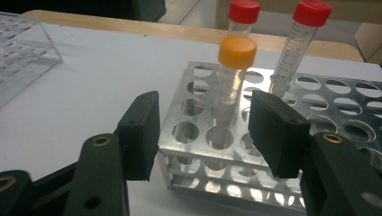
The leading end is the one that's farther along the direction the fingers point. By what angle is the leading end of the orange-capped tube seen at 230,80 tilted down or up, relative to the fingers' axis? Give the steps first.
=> Ends: lower 220,120; upper 241,36
Axis, upper to lower (right, down, forward): [-0.05, 0.68, 0.74]
Fingers: [-0.01, -0.31, 0.95]
Result: 60° down
